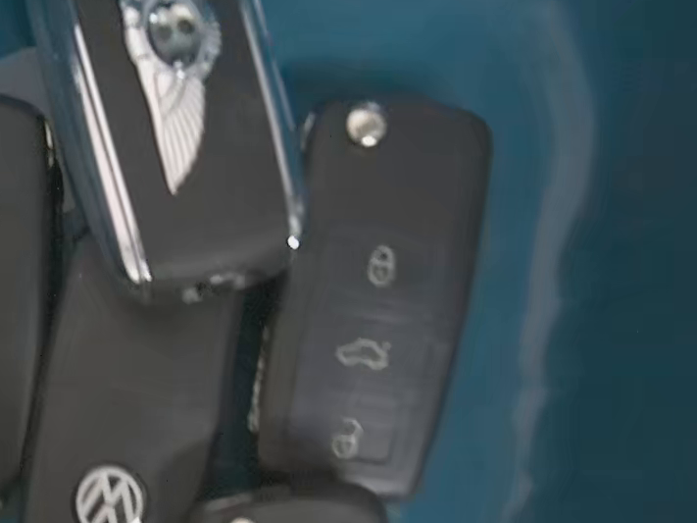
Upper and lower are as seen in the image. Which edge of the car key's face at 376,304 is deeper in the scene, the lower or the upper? Upper.
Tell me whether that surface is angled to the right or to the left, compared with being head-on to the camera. Right.
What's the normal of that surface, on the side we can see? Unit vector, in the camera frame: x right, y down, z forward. [0.29, -0.19, -0.94]
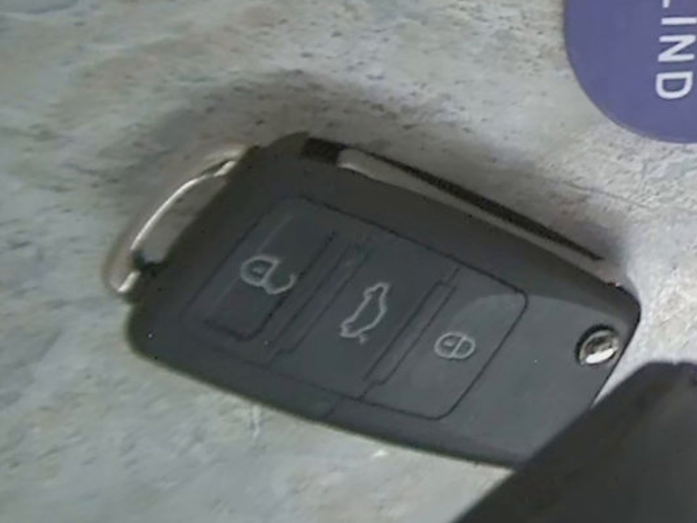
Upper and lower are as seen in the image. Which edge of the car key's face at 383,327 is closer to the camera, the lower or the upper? Upper.
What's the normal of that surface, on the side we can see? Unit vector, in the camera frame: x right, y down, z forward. [-0.05, 0.38, -0.92]
